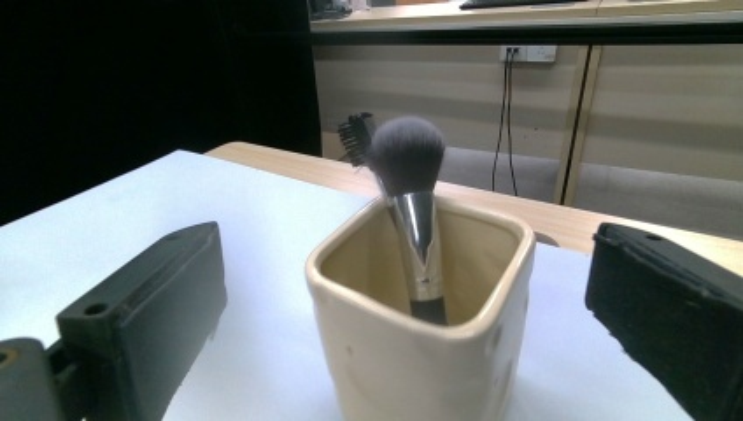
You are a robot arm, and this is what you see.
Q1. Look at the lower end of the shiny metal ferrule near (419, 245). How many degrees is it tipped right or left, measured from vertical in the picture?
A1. 10 degrees right

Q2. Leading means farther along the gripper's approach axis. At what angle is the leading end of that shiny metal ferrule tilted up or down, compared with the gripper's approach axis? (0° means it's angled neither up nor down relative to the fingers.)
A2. 68 degrees up

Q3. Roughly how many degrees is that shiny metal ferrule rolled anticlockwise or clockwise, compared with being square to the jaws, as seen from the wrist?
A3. 11 degrees anticlockwise

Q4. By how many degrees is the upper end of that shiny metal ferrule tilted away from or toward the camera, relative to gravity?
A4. 35 degrees away

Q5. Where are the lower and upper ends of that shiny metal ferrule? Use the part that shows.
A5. (429, 299) and (410, 193)

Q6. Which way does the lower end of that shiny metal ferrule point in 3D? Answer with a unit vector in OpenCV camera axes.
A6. (0.17, 0.98, -0.07)

